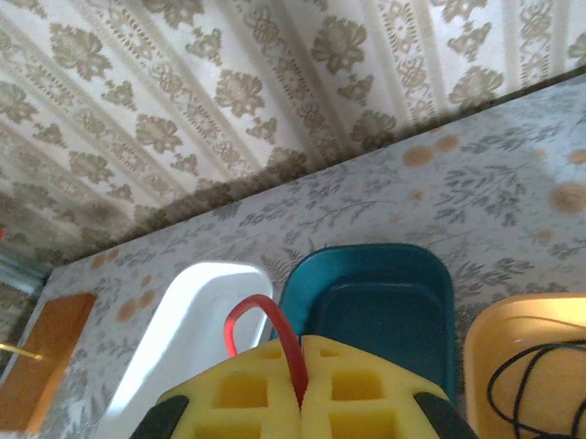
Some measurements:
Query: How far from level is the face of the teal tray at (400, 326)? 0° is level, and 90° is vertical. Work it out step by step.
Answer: Normal (right, down, forward): [-0.45, -0.53, -0.71]
Up: [-0.45, -0.57, -0.69]
Result: 3°
